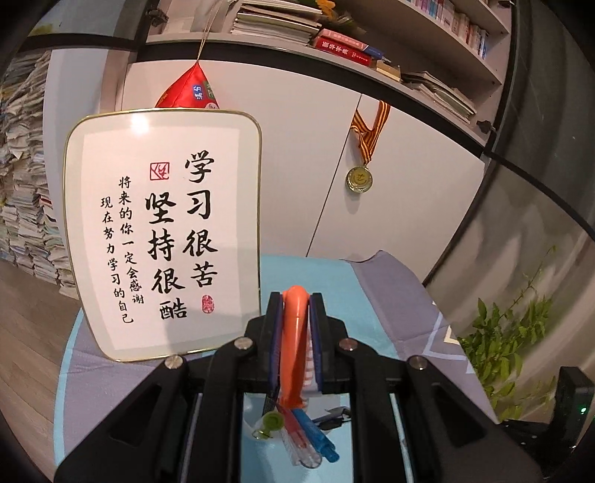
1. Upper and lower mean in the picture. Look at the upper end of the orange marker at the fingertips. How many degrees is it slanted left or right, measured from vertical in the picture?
Right by 3 deg.
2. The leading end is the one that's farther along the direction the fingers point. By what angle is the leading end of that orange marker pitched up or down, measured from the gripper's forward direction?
Up by 39 deg.
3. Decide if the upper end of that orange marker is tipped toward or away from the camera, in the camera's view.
Away.
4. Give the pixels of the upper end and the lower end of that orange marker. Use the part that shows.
[297, 285] and [290, 409]
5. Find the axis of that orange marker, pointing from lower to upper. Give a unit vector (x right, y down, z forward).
(0.05, -0.81, 0.58)
